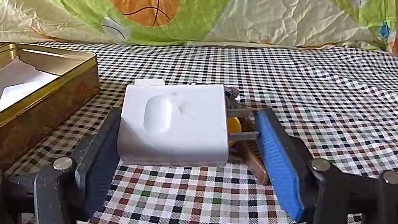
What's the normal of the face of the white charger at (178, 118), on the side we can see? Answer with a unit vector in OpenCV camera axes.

(0.00, -0.46, -0.89)

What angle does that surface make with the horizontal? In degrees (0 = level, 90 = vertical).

32°

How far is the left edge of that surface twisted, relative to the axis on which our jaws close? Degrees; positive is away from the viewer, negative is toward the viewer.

2

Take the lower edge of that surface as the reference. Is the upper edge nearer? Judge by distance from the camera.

no

